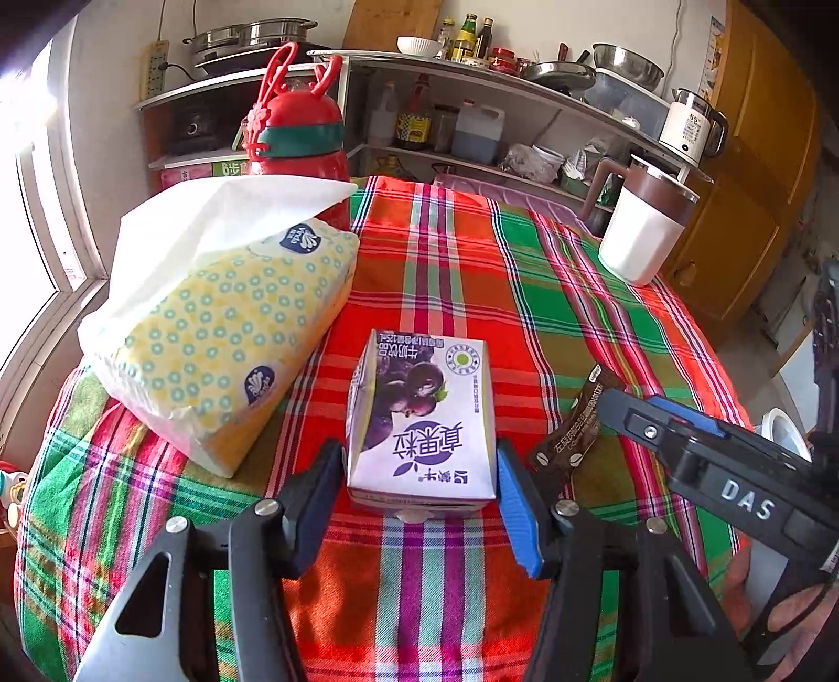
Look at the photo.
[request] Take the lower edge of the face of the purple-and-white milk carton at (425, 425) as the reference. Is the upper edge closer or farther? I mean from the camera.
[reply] Farther
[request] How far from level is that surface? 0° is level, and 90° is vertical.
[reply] 7°
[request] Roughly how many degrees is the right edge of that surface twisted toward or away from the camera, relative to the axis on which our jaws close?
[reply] Away by 4°
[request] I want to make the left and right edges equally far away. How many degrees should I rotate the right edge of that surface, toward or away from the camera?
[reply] Turn it toward the camera by 7°
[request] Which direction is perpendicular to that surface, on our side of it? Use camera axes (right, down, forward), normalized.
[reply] [0.10, -0.60, -0.79]
